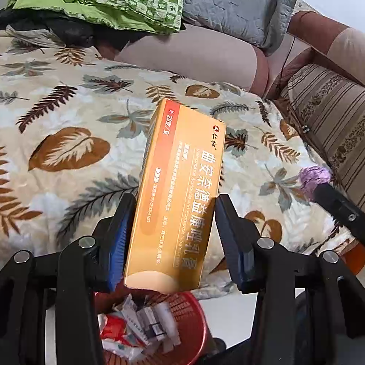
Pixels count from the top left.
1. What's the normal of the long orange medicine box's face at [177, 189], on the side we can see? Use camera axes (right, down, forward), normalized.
(0.46, -0.23, -0.86)
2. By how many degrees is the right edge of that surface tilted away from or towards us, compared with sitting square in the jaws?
25° away from us.
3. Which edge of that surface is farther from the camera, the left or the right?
The right edge.
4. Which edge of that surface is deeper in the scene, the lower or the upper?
The upper edge.
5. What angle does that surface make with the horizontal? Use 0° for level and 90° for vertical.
26°.
